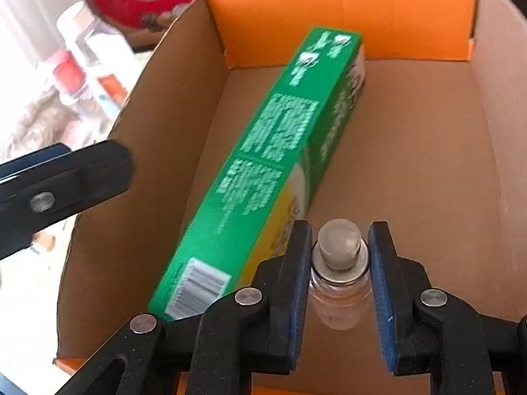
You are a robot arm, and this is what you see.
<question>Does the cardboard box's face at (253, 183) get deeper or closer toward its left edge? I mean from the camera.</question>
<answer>Deeper.</answer>
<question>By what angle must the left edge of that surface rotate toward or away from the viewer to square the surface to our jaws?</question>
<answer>Turn it toward the viewer by 5°.</answer>
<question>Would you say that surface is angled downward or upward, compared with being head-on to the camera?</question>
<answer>Up.</answer>
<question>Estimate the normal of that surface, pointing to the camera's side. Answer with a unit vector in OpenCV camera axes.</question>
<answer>(-0.26, -0.44, -0.86)</answer>
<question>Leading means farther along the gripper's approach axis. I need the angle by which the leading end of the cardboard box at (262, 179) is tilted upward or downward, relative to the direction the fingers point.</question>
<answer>Up by 40°.</answer>
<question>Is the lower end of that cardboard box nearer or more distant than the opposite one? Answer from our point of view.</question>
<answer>Nearer.</answer>
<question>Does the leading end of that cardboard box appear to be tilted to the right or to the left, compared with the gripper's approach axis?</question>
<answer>Right.</answer>
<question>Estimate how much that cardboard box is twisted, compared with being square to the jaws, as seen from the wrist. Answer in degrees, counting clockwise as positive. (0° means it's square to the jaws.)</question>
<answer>34</answer>
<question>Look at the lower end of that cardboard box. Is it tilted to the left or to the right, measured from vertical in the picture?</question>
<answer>Left.</answer>
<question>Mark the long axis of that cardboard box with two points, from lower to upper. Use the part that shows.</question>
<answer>(176, 327) and (355, 33)</answer>
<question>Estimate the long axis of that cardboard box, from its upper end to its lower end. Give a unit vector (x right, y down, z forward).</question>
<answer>(-0.49, 0.82, -0.30)</answer>
